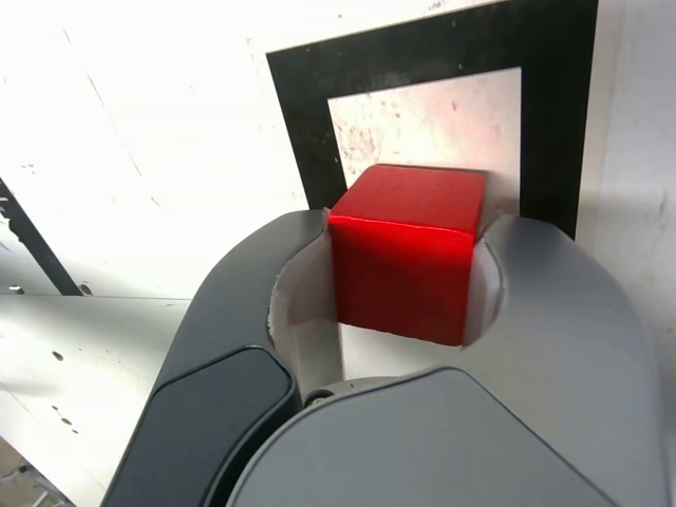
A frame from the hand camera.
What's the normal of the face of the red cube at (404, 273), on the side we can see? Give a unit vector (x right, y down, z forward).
(-0.33, 0.44, -0.83)

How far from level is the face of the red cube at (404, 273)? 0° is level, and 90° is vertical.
8°

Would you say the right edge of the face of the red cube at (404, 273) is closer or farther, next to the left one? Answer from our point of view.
closer

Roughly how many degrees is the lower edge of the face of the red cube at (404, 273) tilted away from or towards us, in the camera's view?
away from us by 30°

